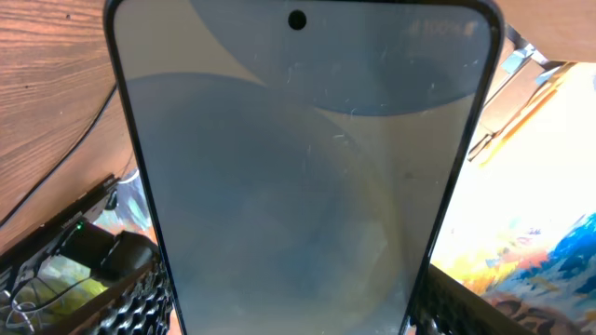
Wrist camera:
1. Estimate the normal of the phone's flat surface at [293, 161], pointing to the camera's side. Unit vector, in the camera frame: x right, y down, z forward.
[-0.07, 0.43, -0.90]
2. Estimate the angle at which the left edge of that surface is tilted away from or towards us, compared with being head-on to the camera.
5° away
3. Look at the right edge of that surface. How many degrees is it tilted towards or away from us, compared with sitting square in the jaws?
3° towards
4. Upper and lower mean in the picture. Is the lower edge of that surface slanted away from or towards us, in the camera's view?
Away
